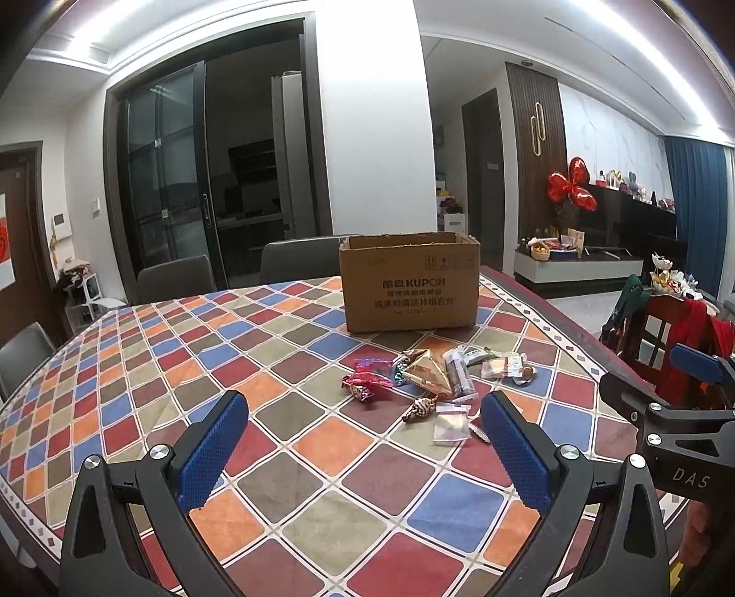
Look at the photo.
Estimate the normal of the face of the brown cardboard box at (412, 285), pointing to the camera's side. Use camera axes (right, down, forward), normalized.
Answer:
x=-0.05, y=0.38, z=-0.92
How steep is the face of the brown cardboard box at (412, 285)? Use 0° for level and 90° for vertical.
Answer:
90 degrees
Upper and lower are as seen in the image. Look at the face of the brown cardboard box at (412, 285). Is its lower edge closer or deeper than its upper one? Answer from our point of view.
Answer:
Deeper
